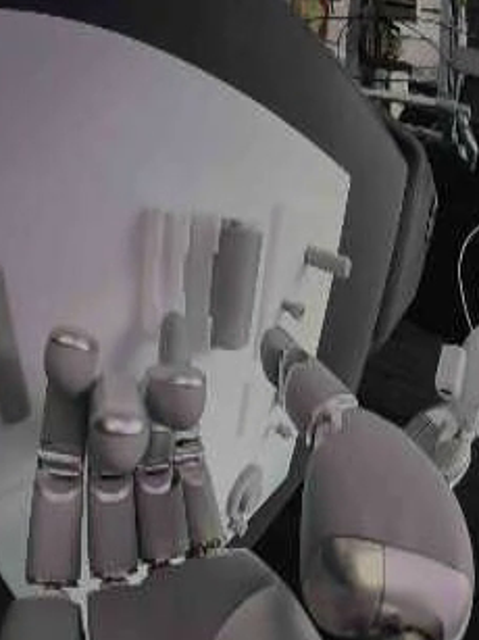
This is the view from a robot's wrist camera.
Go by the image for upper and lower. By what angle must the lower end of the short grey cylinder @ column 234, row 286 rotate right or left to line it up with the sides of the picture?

turn it 7° right

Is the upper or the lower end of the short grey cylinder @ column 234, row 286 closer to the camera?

the upper end

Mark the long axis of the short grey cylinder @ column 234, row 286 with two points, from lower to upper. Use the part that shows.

column 226, row 349 and column 242, row 222

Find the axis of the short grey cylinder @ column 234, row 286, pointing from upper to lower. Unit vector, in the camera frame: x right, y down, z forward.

[-0.16, 0.93, 0.32]

